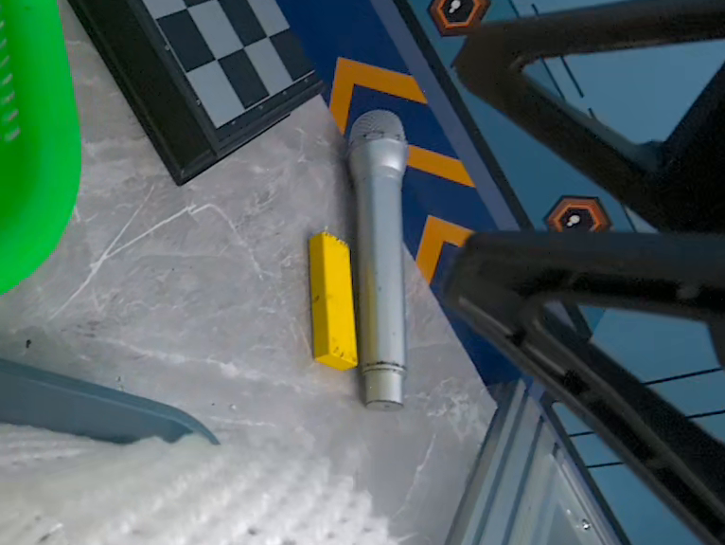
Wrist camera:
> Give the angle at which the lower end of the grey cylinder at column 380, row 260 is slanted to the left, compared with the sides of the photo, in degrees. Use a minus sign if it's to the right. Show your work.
Ends: lower column 383, row 409; upper column 376, row 110
Result: -1
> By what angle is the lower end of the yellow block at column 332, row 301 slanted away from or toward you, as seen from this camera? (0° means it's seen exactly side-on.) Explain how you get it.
Ends: lower column 337, row 370; upper column 327, row 232
Axis, upper to lower (right, down, forward): [0.09, 0.90, -0.42]
Result: 23 degrees toward.
